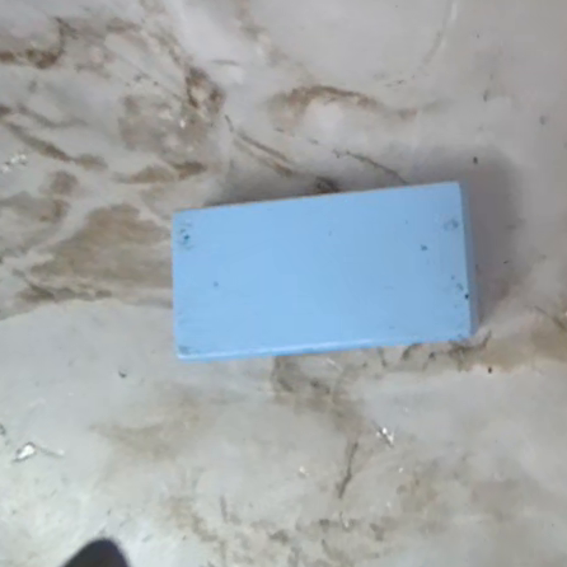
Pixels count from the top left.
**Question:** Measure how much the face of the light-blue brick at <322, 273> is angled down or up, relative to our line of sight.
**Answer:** down by 3 degrees

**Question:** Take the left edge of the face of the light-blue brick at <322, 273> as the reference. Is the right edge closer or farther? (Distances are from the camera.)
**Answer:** closer

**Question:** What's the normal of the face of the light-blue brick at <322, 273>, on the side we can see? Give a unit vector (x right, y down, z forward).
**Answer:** x=-0.32, y=0.06, z=-0.95

